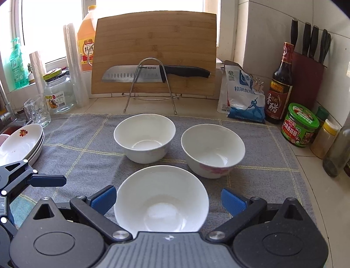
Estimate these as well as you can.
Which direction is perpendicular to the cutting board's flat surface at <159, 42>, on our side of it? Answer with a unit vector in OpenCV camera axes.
(-0.05, 0.23, -0.97)
